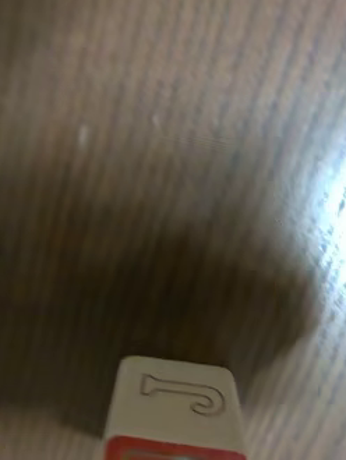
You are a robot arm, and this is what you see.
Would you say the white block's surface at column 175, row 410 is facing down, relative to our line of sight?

No.

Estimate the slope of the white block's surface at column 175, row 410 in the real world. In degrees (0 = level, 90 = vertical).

88°.

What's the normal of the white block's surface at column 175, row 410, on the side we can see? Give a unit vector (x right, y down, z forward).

(0.08, -0.95, -0.30)

